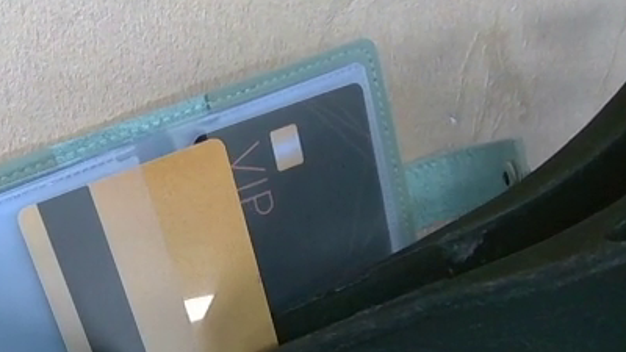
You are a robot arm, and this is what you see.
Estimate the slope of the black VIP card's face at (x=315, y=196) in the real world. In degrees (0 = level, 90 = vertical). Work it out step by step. Normal (right, down, forward): x=0.62, y=-0.01, z=-0.78
Up: x=0.61, y=-0.01, z=-0.79
Result: 1°
